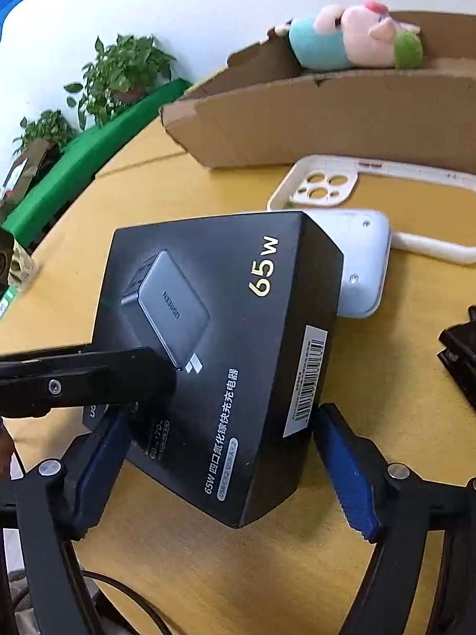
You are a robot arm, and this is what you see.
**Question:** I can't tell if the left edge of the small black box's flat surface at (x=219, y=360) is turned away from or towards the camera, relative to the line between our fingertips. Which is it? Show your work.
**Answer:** Normal (right, down, forward): (-0.52, -0.14, -0.84)
Line between the fingertips: (1.00, 0.00, 0.06)
Result: away from the camera

